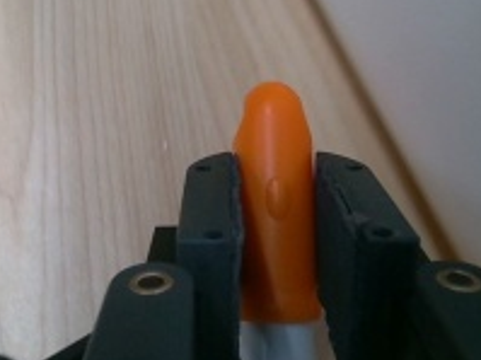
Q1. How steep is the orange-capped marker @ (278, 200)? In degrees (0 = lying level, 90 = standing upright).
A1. 6 degrees.

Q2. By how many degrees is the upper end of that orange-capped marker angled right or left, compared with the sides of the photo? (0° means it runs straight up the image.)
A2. 3 degrees left.

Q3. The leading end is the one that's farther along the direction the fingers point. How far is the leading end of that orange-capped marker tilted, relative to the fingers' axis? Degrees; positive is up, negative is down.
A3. 58

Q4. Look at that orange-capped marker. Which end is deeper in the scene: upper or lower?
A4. The upper end.

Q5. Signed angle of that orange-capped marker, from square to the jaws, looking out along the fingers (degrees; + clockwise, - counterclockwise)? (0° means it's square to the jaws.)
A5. -2

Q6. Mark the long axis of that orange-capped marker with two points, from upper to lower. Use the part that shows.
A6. (273, 82) and (284, 322)

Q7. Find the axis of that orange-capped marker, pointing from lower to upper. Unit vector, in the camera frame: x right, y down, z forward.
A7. (-0.03, -0.98, 0.21)

